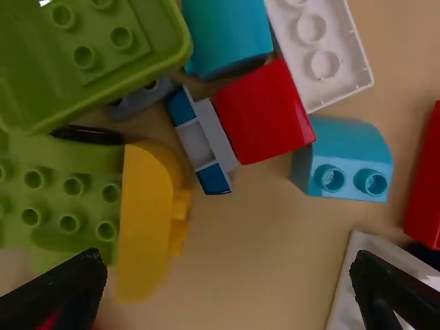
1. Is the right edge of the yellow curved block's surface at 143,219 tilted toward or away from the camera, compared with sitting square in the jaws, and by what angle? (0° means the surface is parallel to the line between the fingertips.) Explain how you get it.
Normal (right, down, forward): x=0.03, y=0.14, z=-0.99
Line between the fingertips: x=1.00, y=-0.01, z=-0.03
Result: away by 3 degrees
